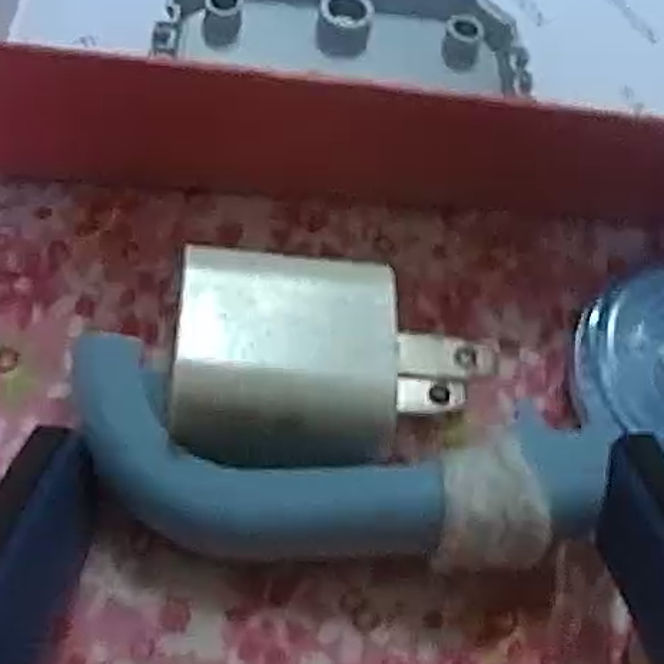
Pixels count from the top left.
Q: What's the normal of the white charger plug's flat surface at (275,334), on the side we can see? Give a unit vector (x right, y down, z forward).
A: (0.12, -0.41, -0.90)
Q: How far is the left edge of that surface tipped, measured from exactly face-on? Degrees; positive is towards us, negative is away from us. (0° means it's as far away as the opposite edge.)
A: 4
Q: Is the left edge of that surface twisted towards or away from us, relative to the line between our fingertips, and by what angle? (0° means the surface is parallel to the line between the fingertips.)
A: towards by 6 degrees
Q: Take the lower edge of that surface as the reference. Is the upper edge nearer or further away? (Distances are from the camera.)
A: further away
